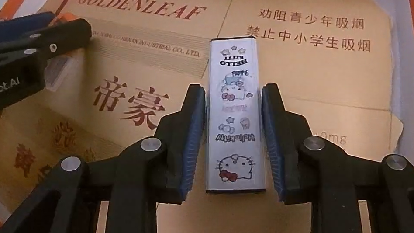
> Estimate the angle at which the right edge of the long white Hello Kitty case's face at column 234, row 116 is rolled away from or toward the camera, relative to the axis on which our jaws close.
toward the camera by 7°
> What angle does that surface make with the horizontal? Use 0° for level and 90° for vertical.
2°
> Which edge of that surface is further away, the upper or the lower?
the upper edge
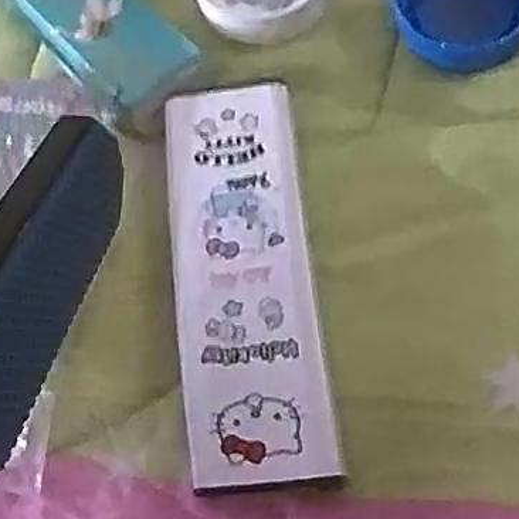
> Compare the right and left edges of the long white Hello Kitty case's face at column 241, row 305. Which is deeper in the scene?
the left edge
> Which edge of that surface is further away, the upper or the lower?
the upper edge
